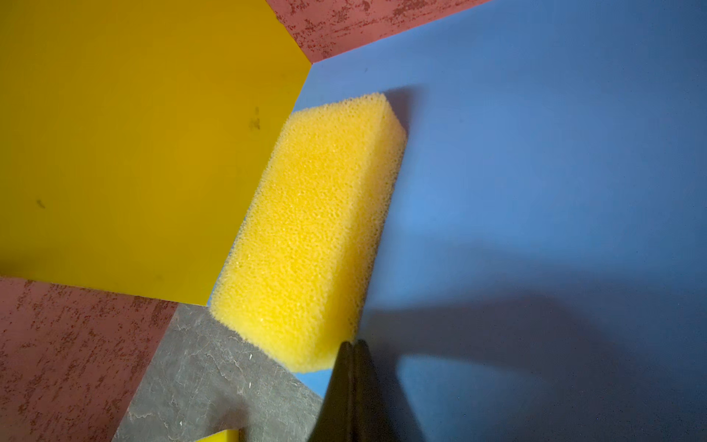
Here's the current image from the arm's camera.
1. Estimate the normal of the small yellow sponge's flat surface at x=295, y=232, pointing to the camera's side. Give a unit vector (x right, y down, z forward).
(-0.48, -0.39, -0.79)
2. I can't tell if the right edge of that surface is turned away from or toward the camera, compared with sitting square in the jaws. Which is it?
Toward the camera
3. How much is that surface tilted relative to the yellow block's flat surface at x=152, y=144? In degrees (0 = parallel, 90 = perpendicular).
88 deg
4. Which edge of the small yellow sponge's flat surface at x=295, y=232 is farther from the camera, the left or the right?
The left edge
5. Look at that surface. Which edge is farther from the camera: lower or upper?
The upper edge
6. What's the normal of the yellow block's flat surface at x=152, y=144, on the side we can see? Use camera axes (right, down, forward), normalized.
(0.80, 0.13, -0.59)
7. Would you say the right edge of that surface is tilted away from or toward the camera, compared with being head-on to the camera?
Away from the camera
